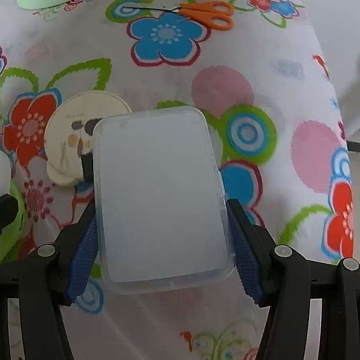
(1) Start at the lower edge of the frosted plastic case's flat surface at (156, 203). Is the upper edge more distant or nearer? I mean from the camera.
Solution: more distant
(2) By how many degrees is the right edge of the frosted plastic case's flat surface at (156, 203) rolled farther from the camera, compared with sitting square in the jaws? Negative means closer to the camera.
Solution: -2
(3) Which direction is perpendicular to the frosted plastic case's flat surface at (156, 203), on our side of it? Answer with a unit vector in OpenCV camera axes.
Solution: [0.03, -0.26, -0.97]
